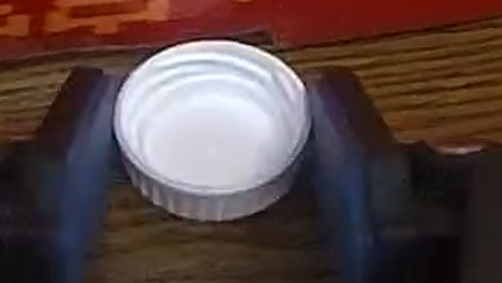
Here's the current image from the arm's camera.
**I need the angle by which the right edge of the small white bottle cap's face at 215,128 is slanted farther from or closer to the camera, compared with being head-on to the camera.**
2 degrees closer to the camera.

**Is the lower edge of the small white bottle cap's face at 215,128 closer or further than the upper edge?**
Closer.

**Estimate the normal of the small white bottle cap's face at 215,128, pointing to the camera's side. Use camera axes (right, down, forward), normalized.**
(-0.01, -0.46, -0.89)

